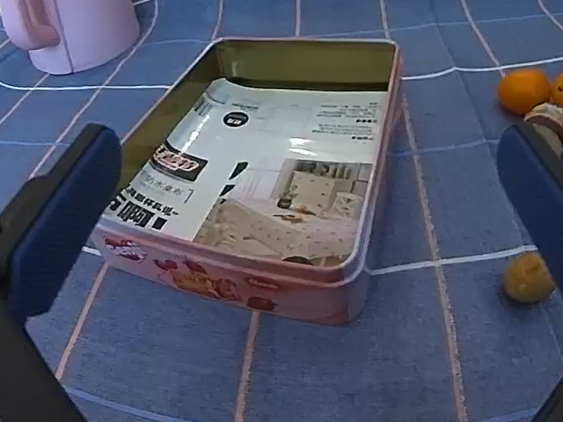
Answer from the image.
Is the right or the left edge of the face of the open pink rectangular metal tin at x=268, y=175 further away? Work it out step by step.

Normal (right, down, forward): [-0.12, -0.66, -0.74]
Result: Left.

